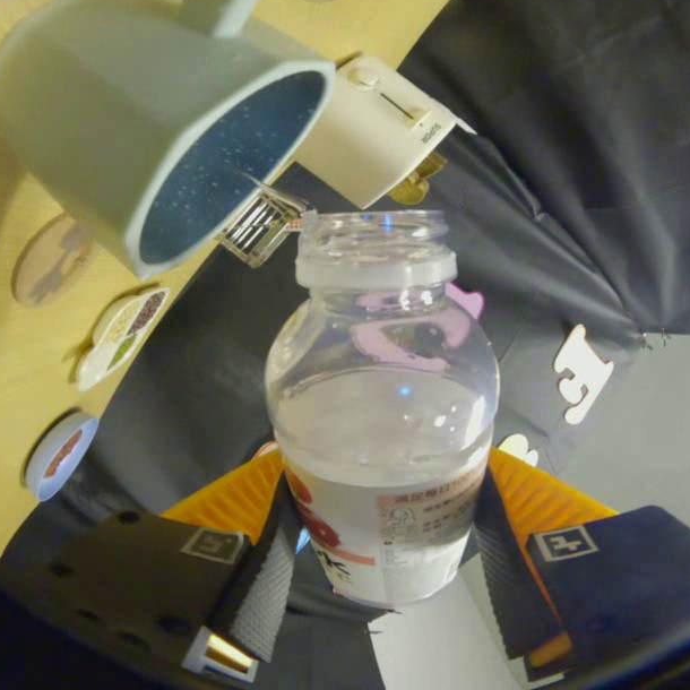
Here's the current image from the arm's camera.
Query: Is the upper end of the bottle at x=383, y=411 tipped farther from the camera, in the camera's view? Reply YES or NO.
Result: NO
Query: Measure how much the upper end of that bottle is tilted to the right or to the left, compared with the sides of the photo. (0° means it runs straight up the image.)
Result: Left by 3 degrees
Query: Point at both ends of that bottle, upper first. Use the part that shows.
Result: x=375, y=209 and x=397, y=606
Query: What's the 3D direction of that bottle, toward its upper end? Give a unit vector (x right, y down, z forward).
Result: (-0.05, -0.99, -0.16)
